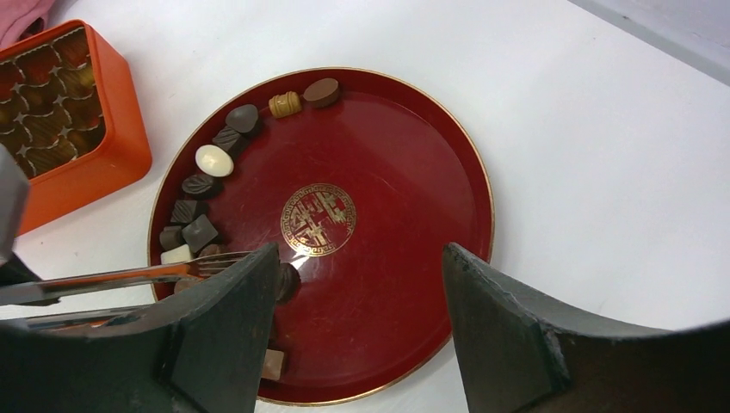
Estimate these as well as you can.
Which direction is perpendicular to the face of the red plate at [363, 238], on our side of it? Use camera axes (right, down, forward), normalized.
[-0.13, -0.35, -0.93]
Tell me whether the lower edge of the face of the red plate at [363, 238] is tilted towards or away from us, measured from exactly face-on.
Towards.
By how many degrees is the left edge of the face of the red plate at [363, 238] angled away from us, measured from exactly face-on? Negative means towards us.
8
